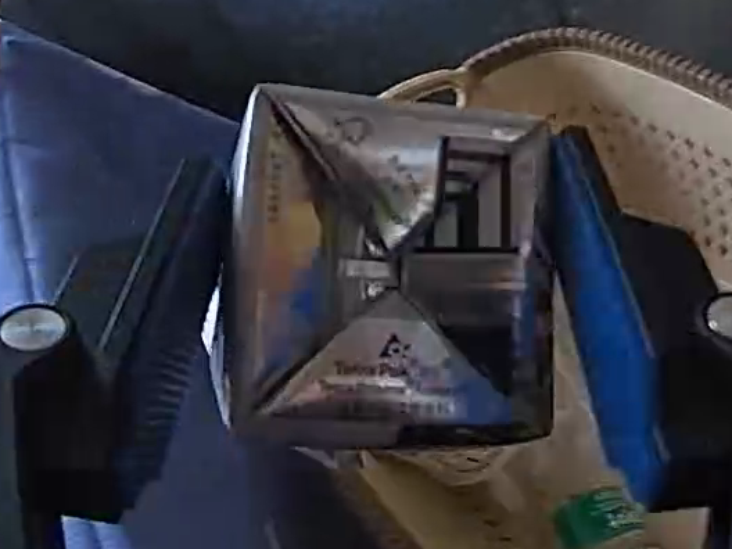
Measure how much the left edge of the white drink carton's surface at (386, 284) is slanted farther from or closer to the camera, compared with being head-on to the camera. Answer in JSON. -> {"direction": "closer", "degrees": 7}
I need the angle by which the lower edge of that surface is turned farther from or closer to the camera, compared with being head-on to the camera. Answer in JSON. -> {"direction": "closer", "degrees": 4}
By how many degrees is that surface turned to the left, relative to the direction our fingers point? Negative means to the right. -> -9
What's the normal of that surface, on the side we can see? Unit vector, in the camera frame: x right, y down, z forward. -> (0.10, -0.08, -0.99)
